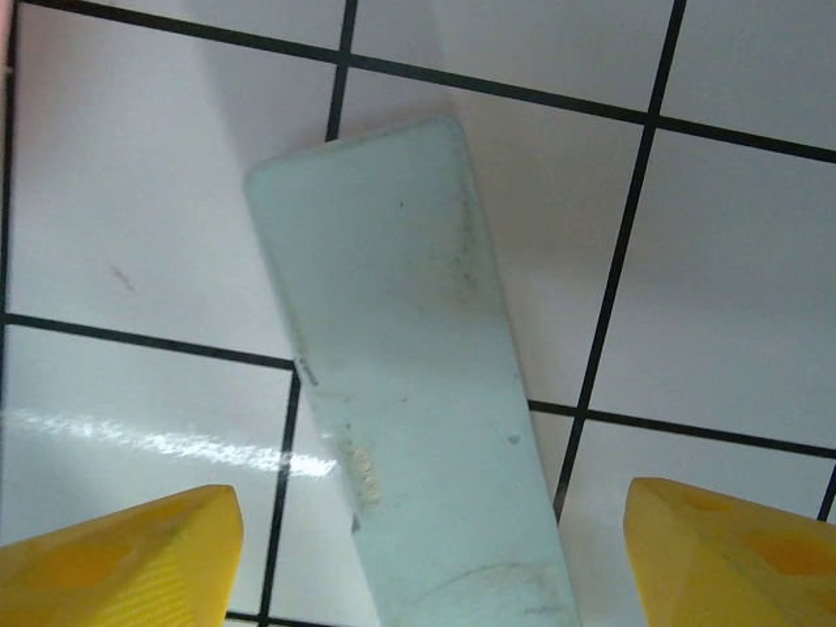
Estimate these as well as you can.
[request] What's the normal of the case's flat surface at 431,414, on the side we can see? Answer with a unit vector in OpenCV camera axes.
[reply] (0.00, 0.23, -0.97)
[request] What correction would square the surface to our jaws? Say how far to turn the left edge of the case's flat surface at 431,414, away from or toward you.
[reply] turn it 1 degree away from me
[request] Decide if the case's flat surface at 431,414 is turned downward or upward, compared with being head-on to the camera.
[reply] down
